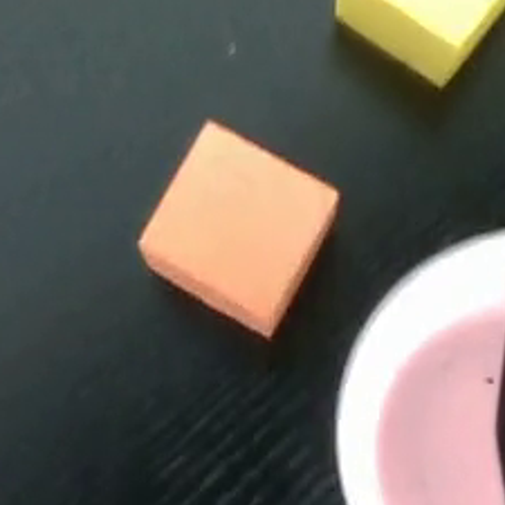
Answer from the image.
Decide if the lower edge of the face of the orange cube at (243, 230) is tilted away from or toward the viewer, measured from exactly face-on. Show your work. Normal (right, down, forward): x=-0.03, y=-0.14, z=-0.99
Result: toward the viewer
